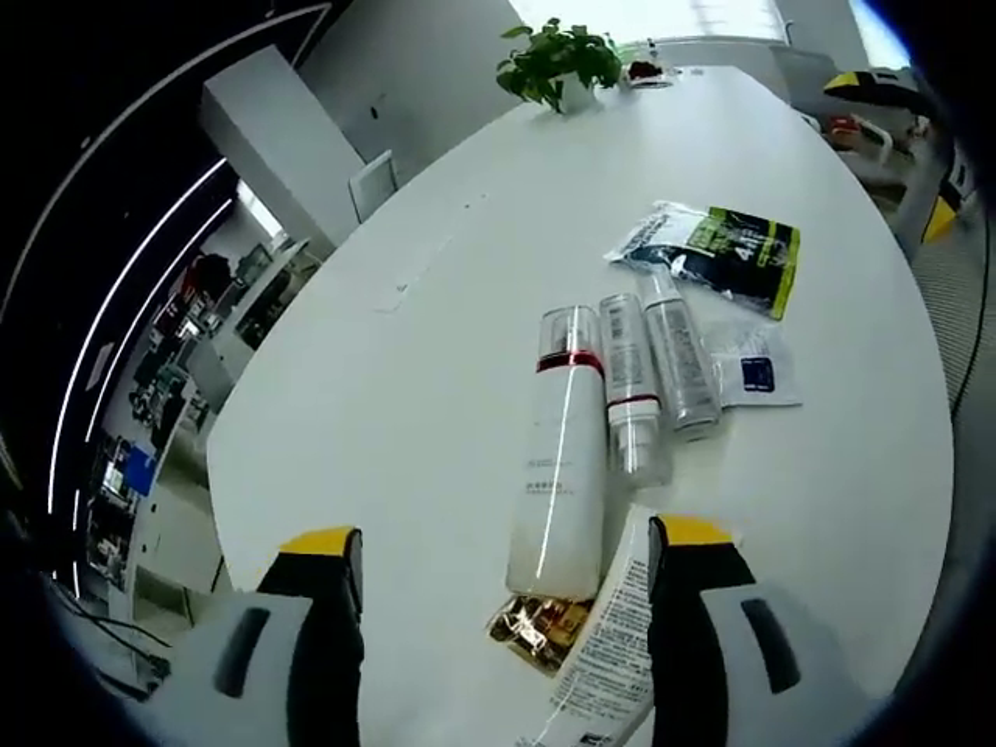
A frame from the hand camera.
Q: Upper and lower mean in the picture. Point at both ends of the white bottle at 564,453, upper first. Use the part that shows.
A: 572,306 and 547,597
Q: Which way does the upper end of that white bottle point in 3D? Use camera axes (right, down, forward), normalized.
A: [0.16, -0.82, 0.54]
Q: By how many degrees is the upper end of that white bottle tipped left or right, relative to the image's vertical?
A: Right by 5°
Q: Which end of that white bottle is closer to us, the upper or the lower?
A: Lower
